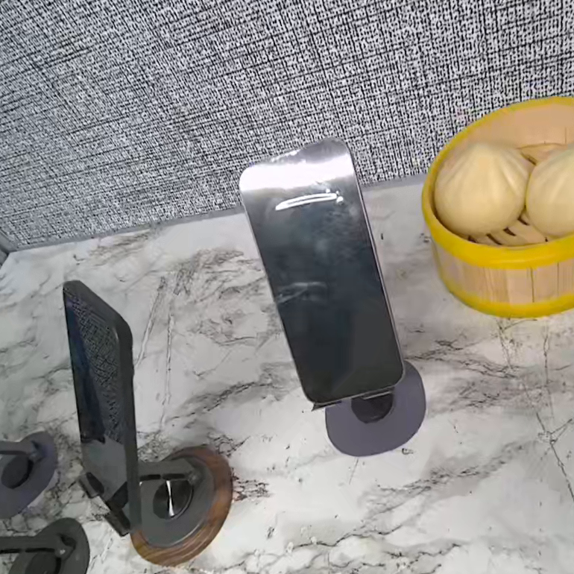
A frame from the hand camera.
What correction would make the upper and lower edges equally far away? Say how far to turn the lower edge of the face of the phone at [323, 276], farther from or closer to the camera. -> Turn it 9 degrees closer to the camera.
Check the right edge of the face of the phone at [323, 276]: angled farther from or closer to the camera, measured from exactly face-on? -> Closer.
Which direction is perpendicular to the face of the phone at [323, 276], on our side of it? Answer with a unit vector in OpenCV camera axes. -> x=-0.24, y=0.17, z=-0.96
